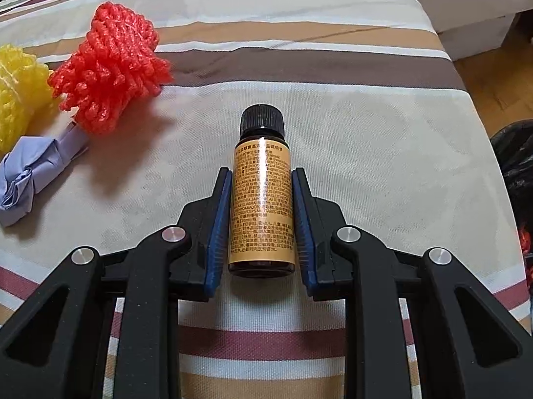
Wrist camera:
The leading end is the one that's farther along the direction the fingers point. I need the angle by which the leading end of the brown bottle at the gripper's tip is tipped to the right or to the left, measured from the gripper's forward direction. to the right by 1 degree
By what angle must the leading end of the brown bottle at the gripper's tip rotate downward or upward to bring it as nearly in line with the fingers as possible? turn it downward by 33 degrees
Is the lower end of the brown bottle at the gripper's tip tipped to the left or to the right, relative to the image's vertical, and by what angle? to the left by 1 degree
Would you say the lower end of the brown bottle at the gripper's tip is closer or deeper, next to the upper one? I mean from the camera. closer
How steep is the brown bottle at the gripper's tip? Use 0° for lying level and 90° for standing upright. 2 degrees
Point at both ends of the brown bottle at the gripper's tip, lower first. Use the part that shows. (261, 277) and (263, 104)
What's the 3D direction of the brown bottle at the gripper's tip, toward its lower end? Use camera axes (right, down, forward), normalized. x=0.00, y=0.91, z=-0.40
